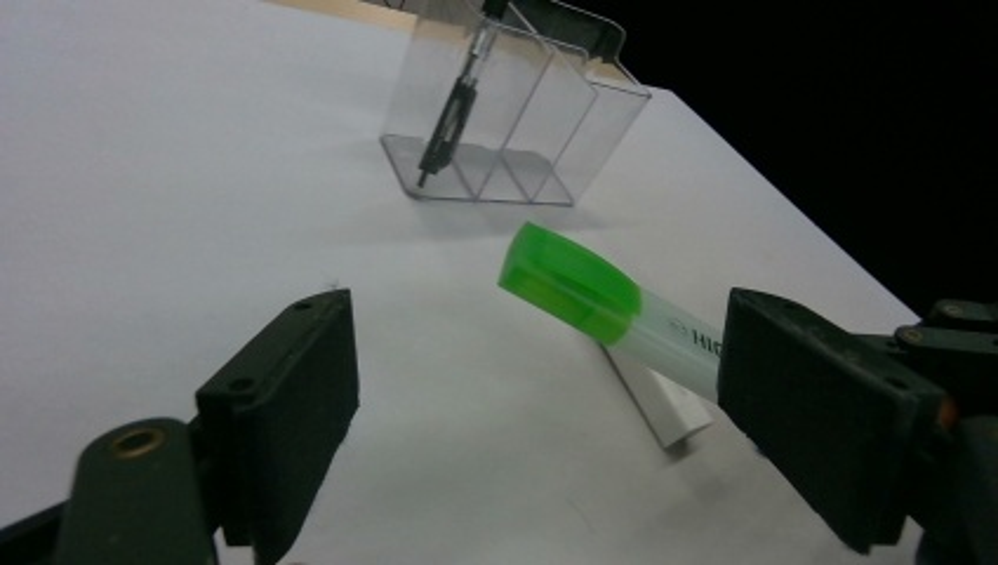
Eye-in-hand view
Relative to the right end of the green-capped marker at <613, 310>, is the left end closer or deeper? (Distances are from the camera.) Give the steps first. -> Ends: left <509, 248>; right <729, 378>
Axis, right to left (right, down, forward): x=-0.84, y=-0.47, z=-0.28
Result: closer
